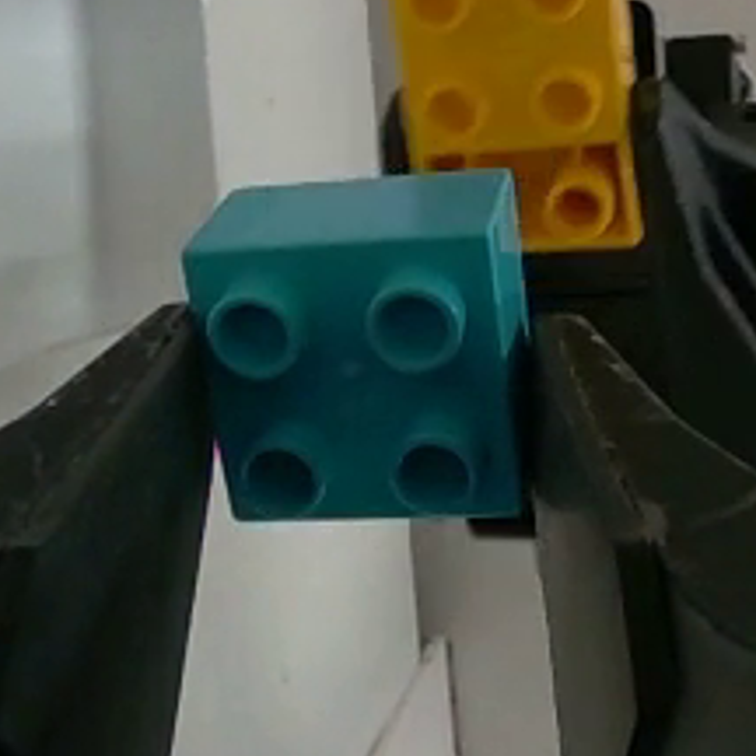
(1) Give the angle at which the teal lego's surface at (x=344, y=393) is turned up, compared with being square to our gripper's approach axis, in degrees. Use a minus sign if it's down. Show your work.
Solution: Normal (right, down, forward): (-0.12, 0.37, -0.92)
Fingers: (0.02, -0.86, 0.52)
Result: 37
